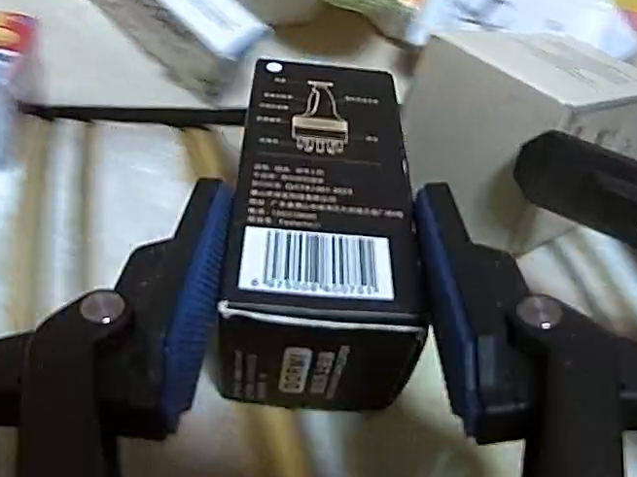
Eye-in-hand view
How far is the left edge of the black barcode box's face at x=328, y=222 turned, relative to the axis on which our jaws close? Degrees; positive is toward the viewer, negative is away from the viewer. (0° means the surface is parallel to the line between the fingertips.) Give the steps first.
Normal (right, down, forward): x=0.10, y=-0.66, z=-0.75
Line between the fingertips: x=1.00, y=0.00, z=0.00
Result: 5
